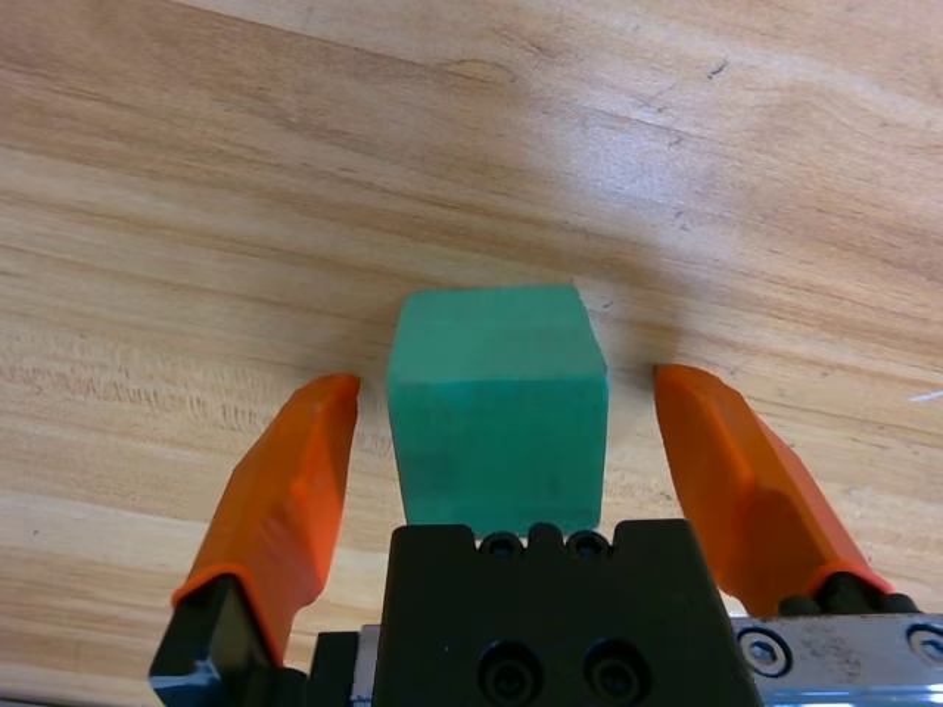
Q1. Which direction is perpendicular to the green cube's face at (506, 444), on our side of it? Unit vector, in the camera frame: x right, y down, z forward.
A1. x=-0.01, y=0.41, z=-0.91

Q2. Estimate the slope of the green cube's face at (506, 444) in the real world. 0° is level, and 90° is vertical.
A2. 5°

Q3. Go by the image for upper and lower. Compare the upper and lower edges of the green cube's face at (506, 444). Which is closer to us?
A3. Upper

